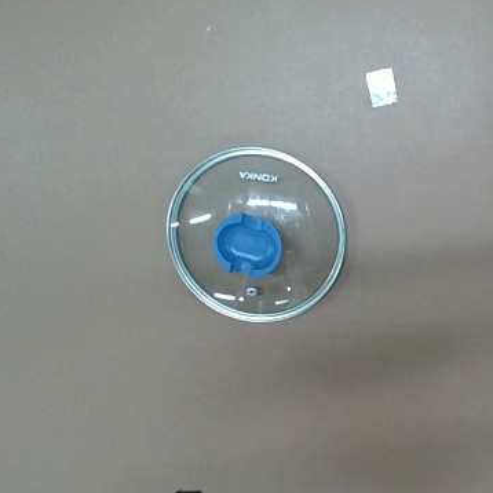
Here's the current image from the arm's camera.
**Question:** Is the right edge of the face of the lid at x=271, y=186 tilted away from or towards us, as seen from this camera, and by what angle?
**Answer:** 10 degrees towards

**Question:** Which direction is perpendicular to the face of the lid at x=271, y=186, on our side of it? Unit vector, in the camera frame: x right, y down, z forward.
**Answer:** [-0.22, 0.17, -0.96]

